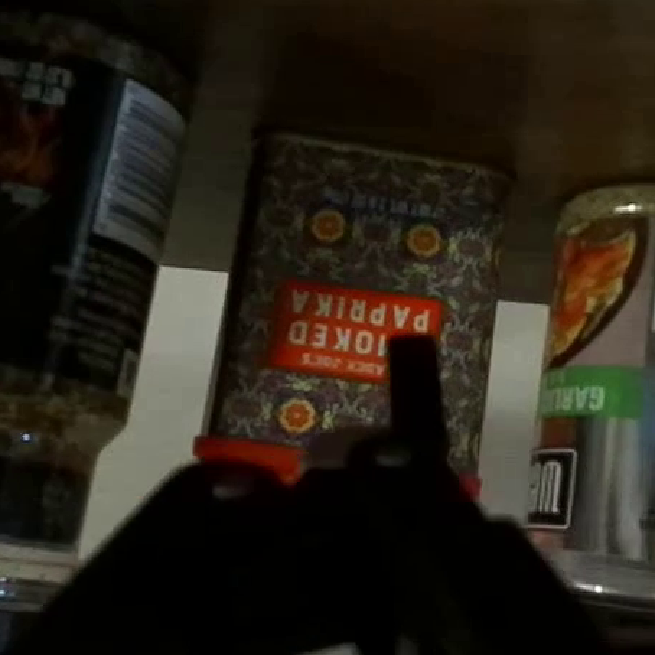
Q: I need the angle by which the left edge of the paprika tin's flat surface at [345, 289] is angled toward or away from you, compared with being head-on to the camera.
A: 3° toward me
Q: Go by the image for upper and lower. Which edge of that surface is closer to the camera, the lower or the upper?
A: the lower edge
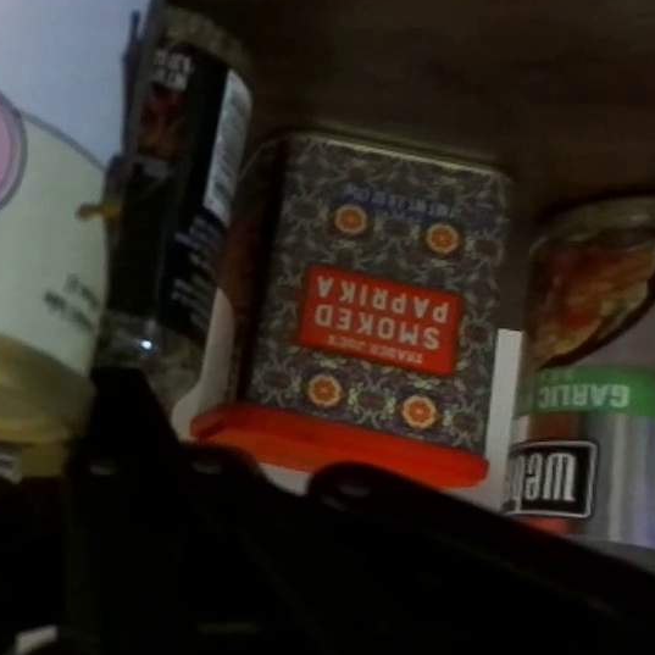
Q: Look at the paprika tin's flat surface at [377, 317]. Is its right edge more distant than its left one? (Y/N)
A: Y
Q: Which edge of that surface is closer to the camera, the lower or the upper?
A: the lower edge
